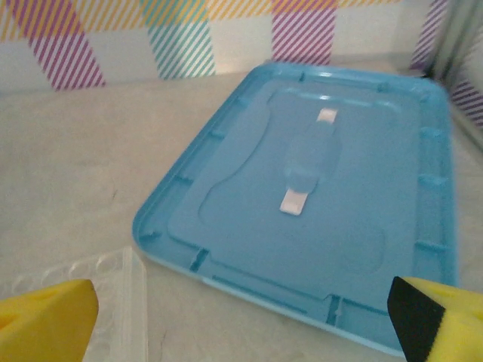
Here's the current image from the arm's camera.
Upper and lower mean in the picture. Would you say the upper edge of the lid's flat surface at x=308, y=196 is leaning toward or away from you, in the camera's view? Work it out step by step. Normal (right, down, forward): [-0.08, -0.69, -0.72]
Result: Away.
